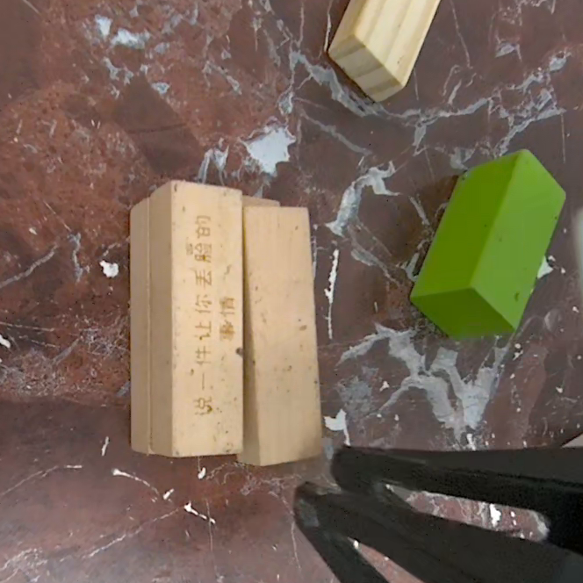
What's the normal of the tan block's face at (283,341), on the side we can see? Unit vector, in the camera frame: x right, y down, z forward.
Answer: [0.62, -0.13, -0.77]
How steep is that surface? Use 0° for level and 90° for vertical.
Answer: 0 deg
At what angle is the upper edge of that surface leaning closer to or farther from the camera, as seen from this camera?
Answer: Farther by 5 deg
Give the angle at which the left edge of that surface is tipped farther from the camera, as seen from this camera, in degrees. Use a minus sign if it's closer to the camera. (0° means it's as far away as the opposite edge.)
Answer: -38
